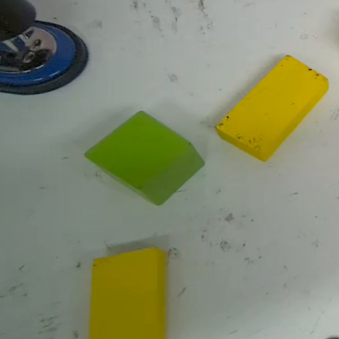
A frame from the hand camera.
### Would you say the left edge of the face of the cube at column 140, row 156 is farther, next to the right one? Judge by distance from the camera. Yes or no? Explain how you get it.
Normal (right, down, forward): [-0.25, -0.33, -0.91]
Result: yes

